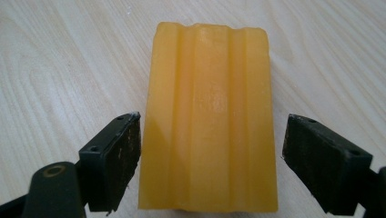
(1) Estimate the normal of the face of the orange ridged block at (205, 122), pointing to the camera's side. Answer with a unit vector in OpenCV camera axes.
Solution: (0.01, -0.23, -0.97)
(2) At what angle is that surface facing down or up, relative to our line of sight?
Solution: 10 degrees up
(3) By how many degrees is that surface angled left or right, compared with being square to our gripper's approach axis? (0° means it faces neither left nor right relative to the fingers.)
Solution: 0 degrees
